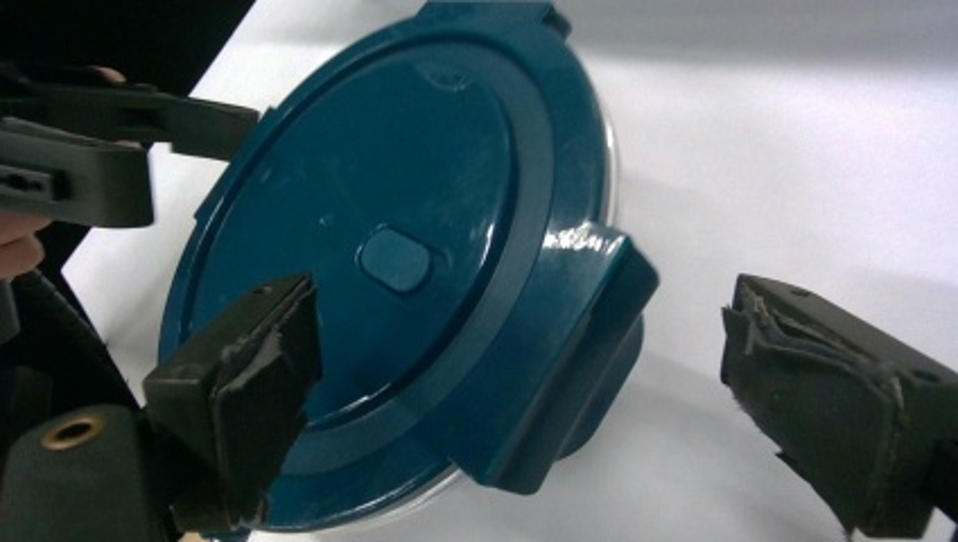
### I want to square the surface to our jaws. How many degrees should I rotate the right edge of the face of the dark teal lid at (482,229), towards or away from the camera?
Turn it away from the camera by 30°.

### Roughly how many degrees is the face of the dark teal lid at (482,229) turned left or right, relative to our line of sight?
Left by 33°.

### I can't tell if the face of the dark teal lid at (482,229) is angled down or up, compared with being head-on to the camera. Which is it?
Up.

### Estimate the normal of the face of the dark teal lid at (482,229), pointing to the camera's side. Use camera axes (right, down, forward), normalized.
x=-0.50, y=-0.37, z=-0.78

